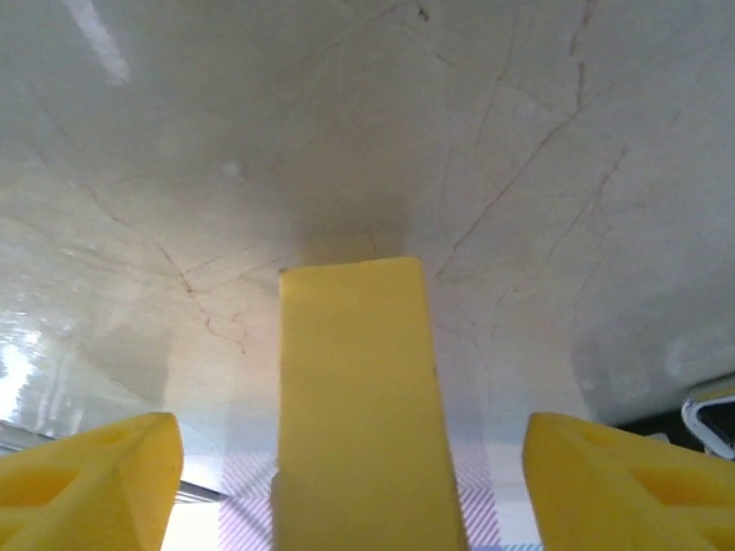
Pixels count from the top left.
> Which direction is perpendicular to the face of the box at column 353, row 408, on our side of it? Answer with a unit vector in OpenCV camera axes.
[-0.12, -0.44, -0.89]
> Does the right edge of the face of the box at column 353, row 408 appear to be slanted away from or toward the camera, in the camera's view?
toward the camera
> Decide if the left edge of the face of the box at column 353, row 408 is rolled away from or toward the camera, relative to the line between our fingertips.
away from the camera
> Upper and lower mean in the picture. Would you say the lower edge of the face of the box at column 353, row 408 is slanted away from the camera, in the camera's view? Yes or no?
no
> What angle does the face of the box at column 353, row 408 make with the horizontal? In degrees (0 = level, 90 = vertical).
88 degrees
